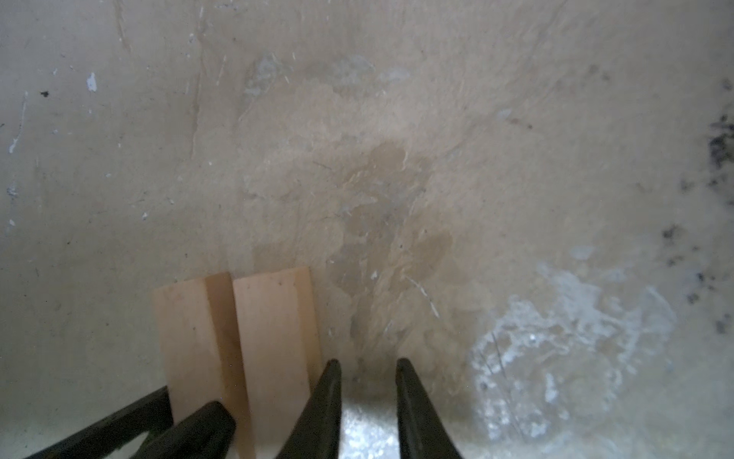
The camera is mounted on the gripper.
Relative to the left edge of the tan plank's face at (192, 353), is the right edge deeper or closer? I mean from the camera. closer
